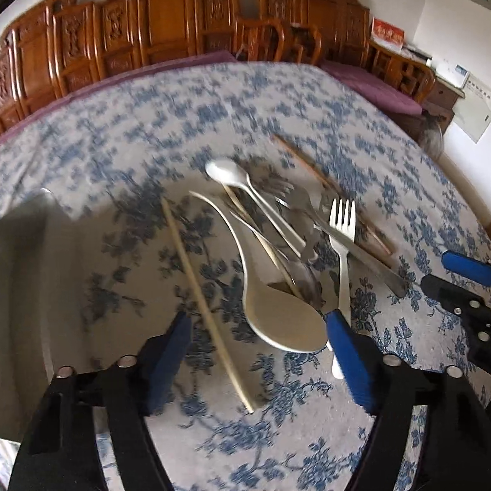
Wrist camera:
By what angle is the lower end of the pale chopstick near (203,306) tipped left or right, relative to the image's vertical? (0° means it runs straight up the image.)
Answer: 23° right
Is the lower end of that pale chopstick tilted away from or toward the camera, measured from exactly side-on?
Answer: toward the camera
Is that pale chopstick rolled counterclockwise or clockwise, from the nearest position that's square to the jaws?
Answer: counterclockwise
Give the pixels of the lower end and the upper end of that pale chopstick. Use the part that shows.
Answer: (253,412) and (163,196)
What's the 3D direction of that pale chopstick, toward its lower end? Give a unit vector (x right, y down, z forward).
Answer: [0.42, 0.79, -0.45]
